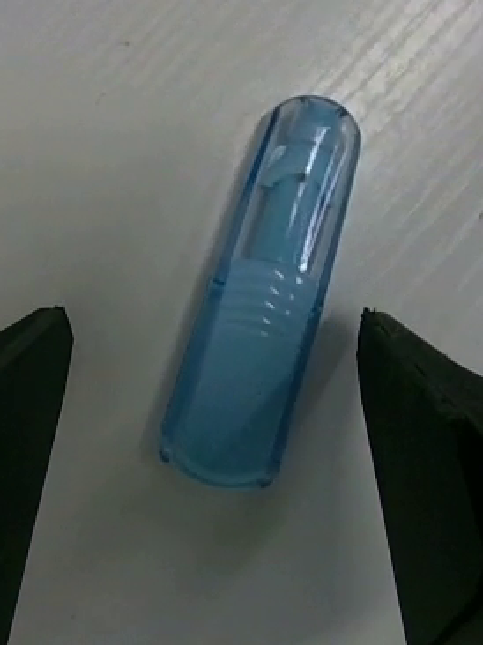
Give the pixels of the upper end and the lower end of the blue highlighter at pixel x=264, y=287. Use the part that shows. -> x=321, y=97 and x=205, y=483
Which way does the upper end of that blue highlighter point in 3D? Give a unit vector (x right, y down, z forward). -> (0.29, -0.95, -0.09)
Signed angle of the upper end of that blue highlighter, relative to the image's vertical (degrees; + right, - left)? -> 17
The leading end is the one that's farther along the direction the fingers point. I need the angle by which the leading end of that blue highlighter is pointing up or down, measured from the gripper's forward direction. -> up by 39 degrees
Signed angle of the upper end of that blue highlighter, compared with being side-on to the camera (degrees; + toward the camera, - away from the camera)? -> 2
